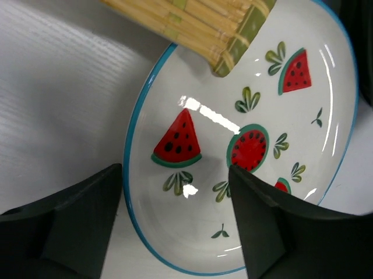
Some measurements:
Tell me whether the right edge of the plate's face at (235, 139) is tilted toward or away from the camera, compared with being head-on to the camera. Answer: away
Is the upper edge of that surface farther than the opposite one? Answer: no
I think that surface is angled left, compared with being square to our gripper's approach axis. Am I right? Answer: no
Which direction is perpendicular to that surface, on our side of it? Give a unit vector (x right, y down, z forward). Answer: [0.44, 0.30, -0.85]
